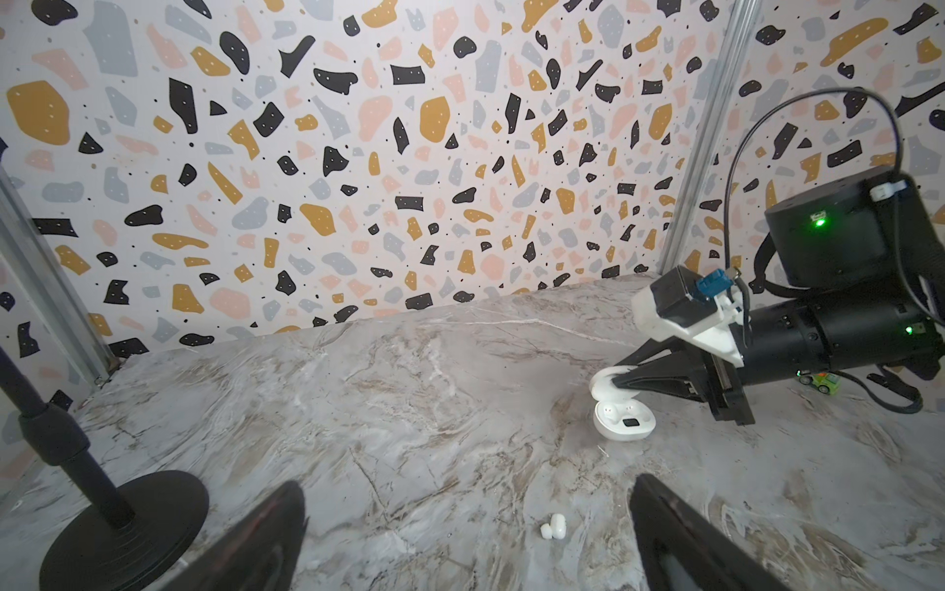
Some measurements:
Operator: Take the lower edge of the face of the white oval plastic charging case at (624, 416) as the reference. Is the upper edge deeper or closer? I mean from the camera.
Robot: deeper
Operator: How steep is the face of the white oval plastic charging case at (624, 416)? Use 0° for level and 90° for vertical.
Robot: 15°
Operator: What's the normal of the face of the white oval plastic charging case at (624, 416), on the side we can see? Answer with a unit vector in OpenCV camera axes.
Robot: [0.07, -0.75, -0.66]
